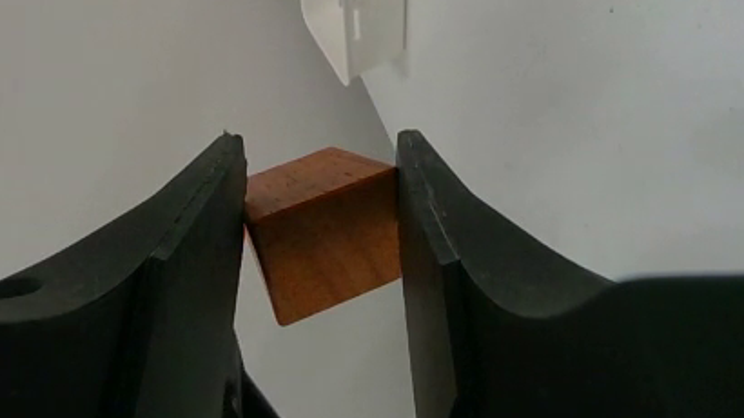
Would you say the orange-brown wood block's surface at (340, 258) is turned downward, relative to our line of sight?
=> yep
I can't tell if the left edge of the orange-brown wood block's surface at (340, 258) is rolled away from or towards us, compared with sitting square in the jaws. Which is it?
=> towards
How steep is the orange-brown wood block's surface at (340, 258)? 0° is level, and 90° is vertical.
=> 81°
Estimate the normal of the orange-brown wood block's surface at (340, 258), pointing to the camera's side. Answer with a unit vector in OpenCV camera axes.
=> x=0.31, y=0.76, z=-0.57
